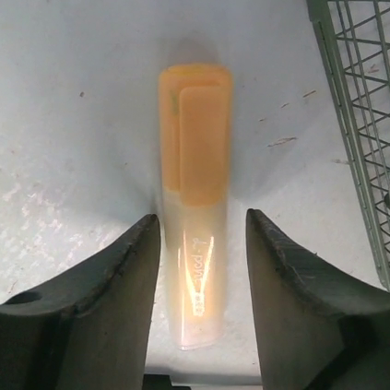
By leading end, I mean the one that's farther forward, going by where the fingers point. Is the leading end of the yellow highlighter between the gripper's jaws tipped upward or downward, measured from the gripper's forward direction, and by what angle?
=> 66 degrees up
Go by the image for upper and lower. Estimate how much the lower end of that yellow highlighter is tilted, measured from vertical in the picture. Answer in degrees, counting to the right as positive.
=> 1
